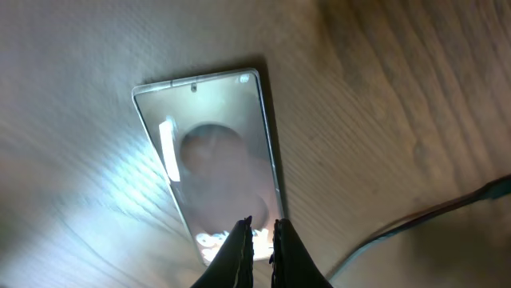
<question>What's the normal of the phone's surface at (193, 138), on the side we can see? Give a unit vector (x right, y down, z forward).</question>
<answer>x=0.04, y=0.53, z=-0.85</answer>
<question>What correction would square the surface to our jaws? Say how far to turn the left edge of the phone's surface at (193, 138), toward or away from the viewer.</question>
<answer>Turn it away from the viewer by 3°.</answer>
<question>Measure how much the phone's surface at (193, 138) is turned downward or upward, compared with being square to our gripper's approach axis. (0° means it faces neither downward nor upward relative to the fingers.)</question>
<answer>Downward by 6°.</answer>
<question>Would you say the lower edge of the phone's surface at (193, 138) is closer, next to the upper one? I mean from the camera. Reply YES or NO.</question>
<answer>NO</answer>
